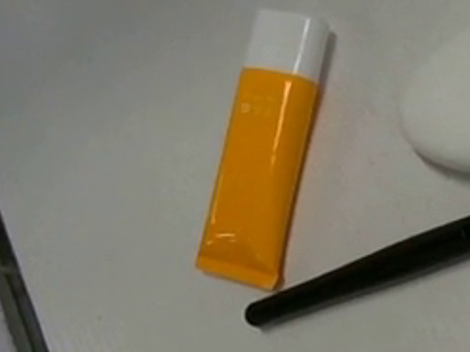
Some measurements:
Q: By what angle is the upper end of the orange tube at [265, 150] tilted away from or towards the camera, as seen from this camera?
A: 2° away from the camera.
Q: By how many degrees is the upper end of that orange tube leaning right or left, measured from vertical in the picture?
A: 13° right.
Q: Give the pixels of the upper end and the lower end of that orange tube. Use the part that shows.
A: [296, 12] and [235, 285]
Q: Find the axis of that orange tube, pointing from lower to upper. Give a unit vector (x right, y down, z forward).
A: (0.23, -0.97, 0.00)
